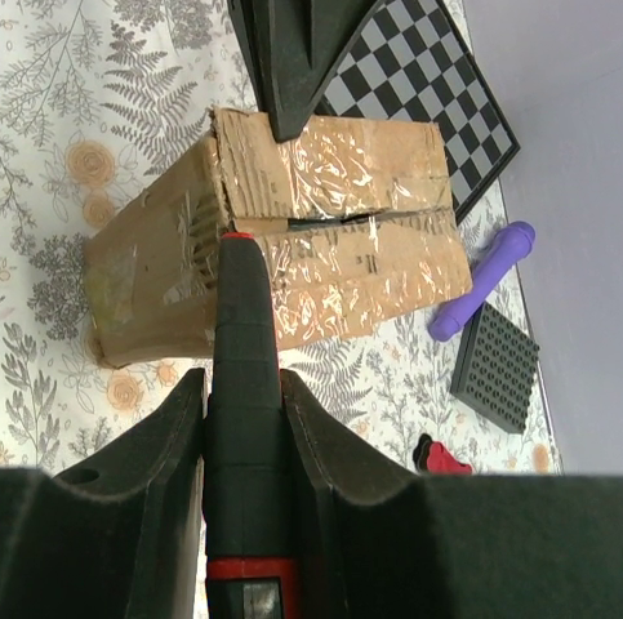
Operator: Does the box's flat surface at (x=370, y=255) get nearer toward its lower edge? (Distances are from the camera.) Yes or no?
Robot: yes
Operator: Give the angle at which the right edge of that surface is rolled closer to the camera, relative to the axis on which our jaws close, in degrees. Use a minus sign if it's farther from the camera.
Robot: -31
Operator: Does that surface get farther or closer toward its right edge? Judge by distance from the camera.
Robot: farther
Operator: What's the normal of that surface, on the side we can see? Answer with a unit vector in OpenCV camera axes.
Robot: x=0.61, y=-0.19, z=-0.77
